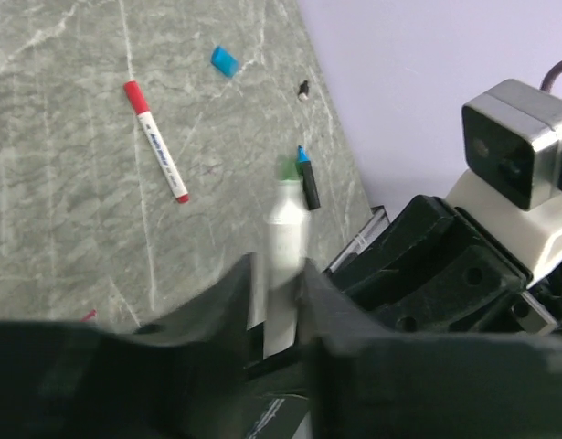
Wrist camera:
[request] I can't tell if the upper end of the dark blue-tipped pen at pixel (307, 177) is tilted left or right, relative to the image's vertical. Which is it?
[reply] Left.
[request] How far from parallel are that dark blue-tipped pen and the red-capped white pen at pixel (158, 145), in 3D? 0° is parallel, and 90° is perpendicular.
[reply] 12 deg.
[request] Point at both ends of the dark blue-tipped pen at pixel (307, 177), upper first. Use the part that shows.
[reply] (300, 145) and (315, 209)
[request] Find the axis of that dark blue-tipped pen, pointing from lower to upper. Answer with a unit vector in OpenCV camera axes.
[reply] x=-0.23, y=-0.97, z=-0.04
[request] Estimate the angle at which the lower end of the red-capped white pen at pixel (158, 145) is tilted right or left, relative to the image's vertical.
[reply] 25 deg right.
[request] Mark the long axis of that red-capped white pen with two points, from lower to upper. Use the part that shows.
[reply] (184, 202) and (129, 81)
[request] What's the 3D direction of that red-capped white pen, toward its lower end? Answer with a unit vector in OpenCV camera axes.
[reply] x=0.38, y=0.91, z=0.17
